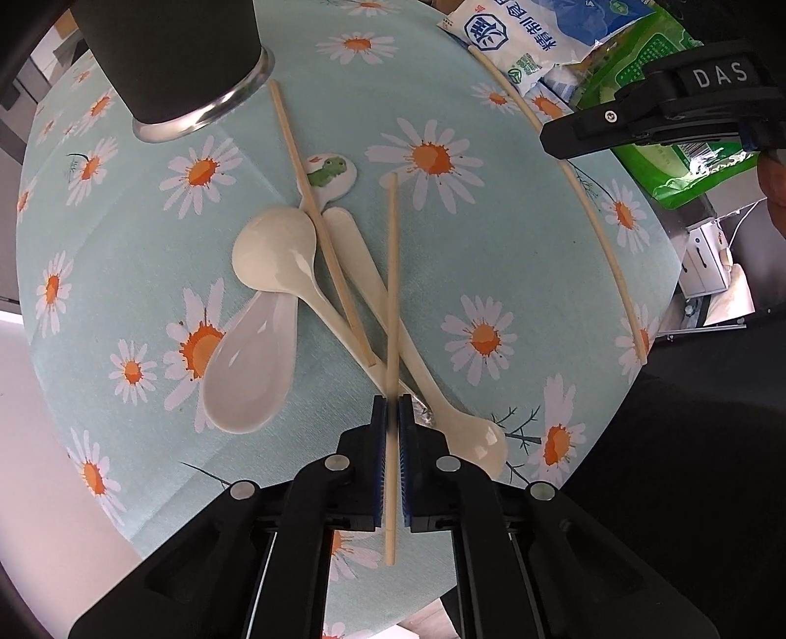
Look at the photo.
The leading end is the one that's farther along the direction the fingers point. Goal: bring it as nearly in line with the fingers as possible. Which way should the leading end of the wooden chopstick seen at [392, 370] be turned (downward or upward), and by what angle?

turn it down by 67°

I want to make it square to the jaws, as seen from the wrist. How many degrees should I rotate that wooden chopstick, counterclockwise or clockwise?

0°

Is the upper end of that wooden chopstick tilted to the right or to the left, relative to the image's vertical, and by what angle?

right by 1°

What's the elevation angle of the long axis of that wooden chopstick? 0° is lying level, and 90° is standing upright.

1°

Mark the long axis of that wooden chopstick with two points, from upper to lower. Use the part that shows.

[394, 173] and [390, 565]

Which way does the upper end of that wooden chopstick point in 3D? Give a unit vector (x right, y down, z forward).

[0.01, -0.99, 0.16]

